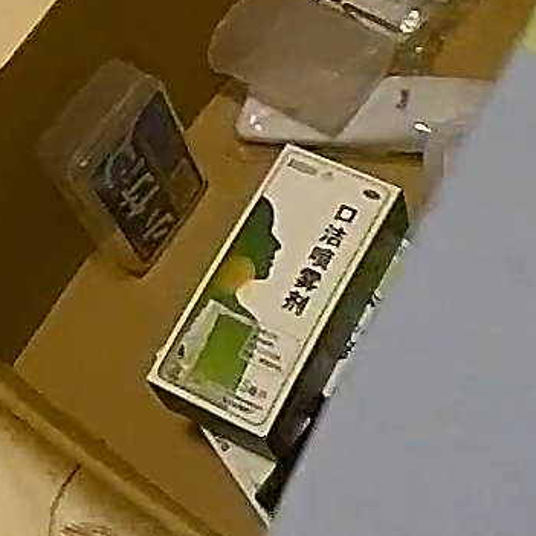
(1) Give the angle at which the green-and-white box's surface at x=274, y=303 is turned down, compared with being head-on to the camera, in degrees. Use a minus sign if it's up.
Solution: -28
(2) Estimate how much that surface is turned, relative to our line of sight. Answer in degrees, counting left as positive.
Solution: 11
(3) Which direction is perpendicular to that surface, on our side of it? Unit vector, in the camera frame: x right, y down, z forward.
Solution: (-0.18, -0.48, -0.86)
